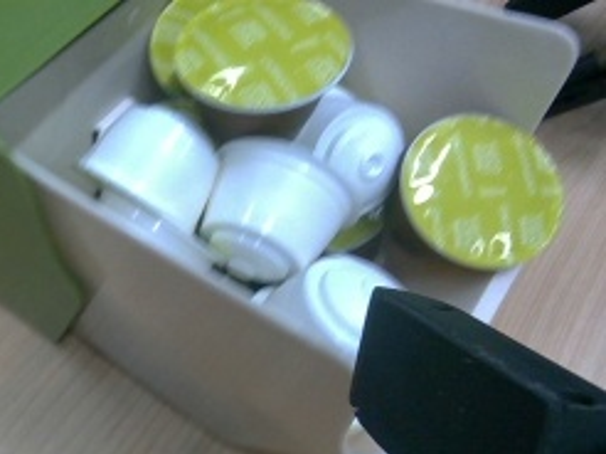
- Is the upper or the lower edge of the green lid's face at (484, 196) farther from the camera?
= The upper edge
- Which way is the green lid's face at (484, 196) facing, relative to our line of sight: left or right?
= Right
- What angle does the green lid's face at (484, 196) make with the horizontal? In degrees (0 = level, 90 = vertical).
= 22°
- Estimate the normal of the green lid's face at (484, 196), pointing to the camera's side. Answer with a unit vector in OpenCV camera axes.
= x=0.35, y=-0.32, z=-0.88
